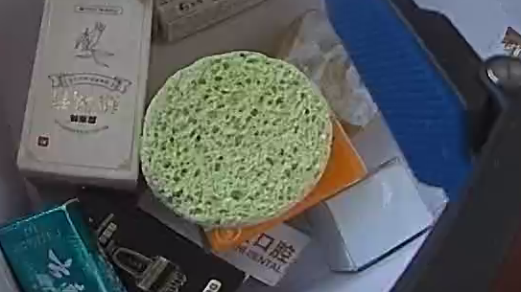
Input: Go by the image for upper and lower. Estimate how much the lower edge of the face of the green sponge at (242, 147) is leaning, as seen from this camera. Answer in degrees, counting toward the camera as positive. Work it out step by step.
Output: Normal (right, down, forward): [0.10, -0.22, -0.97]
Result: 12
